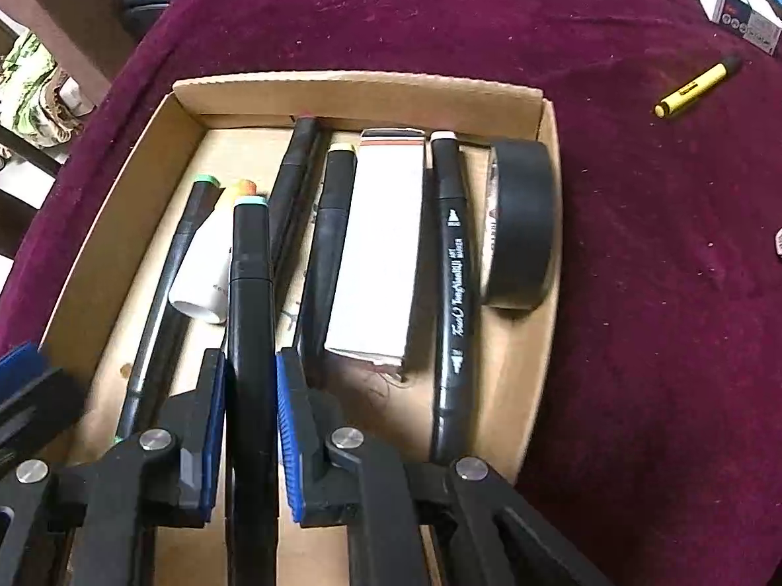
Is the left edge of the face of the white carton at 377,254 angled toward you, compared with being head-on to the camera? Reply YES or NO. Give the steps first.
Normal (right, down, forward): (-0.11, -0.31, -0.95)
Result: NO
